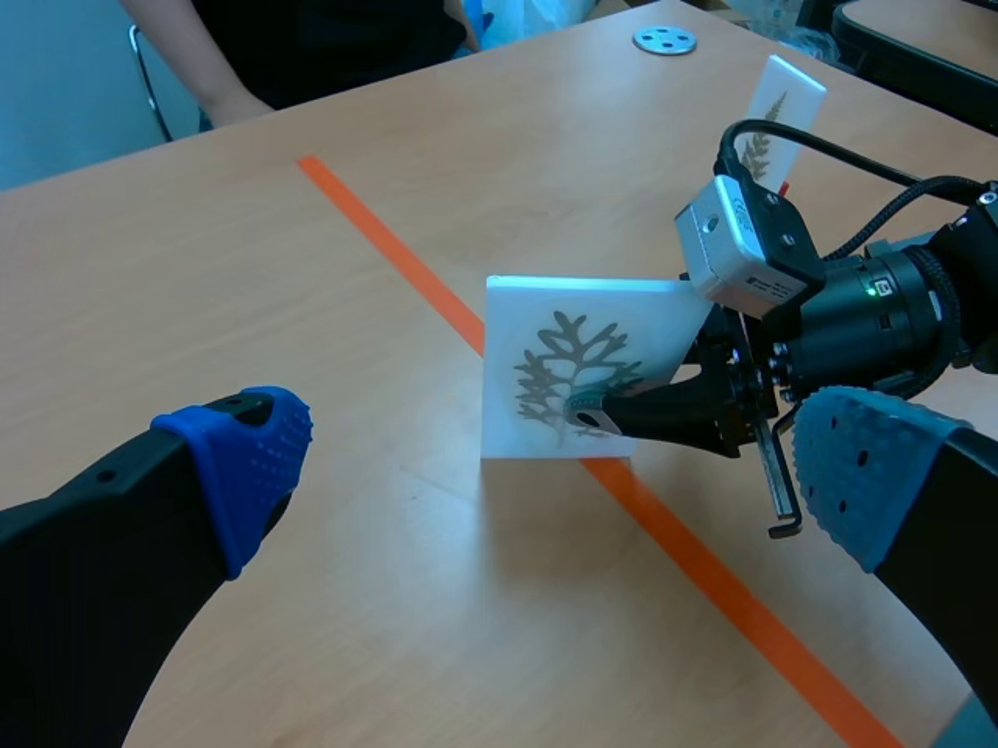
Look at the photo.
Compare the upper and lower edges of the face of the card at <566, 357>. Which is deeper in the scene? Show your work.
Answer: Normal (right, down, forward): (0.00, 0.82, -0.57)
Result: The lower edge
